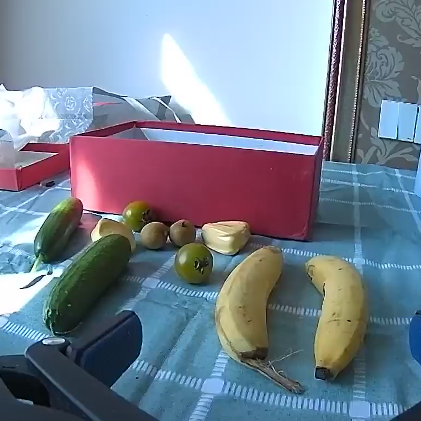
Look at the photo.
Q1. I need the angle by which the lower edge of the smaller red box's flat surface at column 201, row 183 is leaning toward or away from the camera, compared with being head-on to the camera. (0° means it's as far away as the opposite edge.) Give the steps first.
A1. Normal (right, down, forward): x=-0.30, y=0.30, z=-0.91
Result: 14° away from the camera

